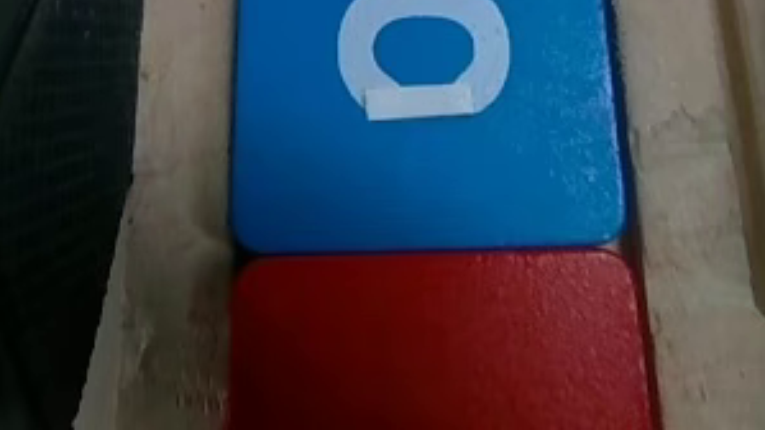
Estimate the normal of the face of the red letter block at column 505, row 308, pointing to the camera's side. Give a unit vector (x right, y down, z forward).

[-0.03, -0.01, -1.00]

